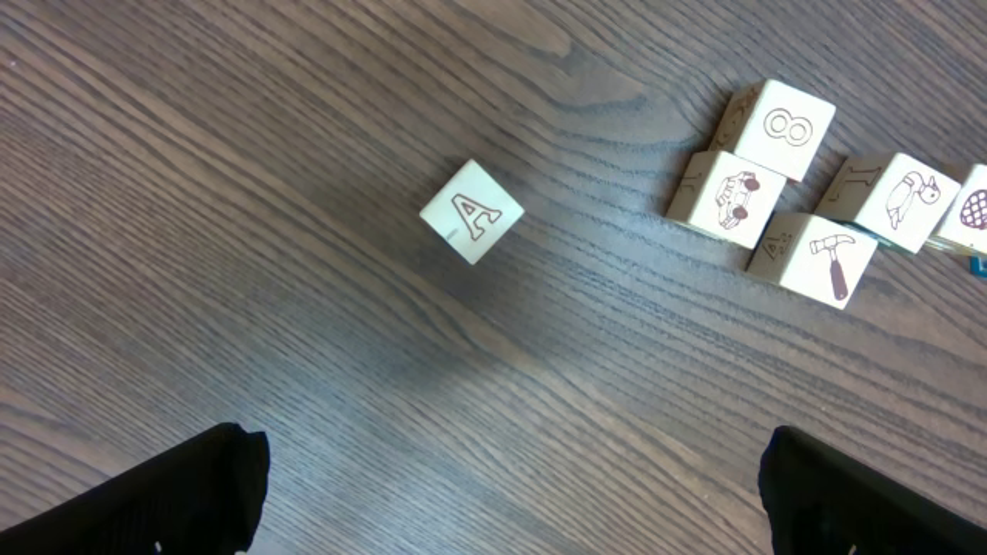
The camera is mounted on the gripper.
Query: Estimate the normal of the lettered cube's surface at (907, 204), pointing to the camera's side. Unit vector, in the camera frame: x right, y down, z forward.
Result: x=-0.02, y=0.15, z=-0.99
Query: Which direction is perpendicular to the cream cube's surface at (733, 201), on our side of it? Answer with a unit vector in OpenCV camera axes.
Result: x=-0.01, y=0.17, z=-0.99
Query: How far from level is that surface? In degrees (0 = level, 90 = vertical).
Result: 1 deg
